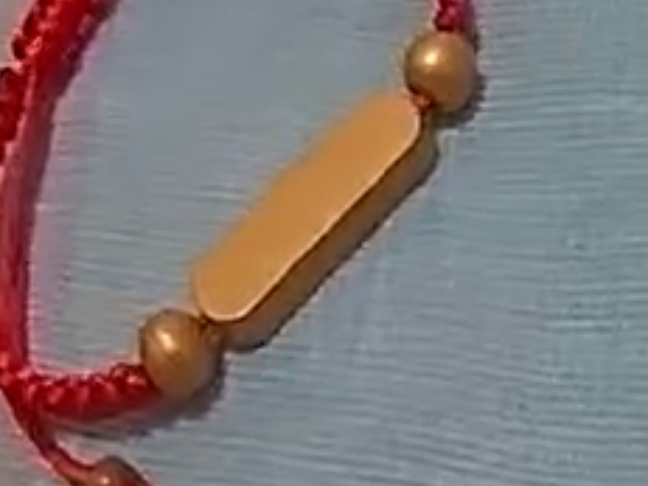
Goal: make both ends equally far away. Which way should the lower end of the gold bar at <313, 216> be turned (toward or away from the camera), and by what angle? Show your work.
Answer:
Ends: lower <208, 325>; upper <421, 109>
Axis, upper to lower (right, down, forward): (-0.73, 0.68, -0.07)
Result: Turn it away from the camera by 5 degrees
